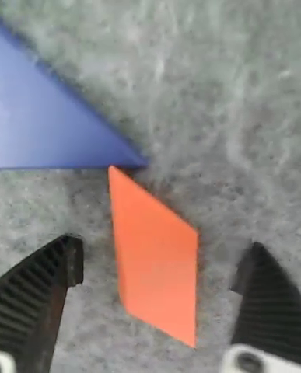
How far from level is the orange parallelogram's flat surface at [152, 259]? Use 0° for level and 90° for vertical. 3°
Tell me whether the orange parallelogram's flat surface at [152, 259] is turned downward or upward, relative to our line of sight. down
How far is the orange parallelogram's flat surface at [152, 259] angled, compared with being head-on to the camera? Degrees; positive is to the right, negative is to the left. 11
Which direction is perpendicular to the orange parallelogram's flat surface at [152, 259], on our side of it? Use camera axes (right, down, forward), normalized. x=0.16, y=0.34, z=-0.93
